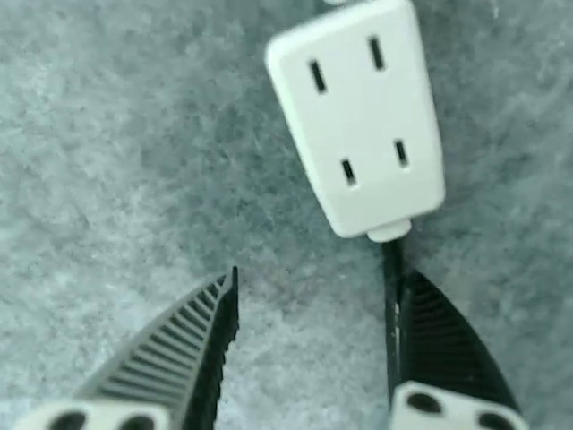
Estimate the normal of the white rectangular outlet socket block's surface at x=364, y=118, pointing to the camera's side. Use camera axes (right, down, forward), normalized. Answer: (-0.03, 0.39, -0.92)
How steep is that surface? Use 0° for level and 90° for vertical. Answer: 5 degrees
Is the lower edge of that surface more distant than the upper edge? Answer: yep
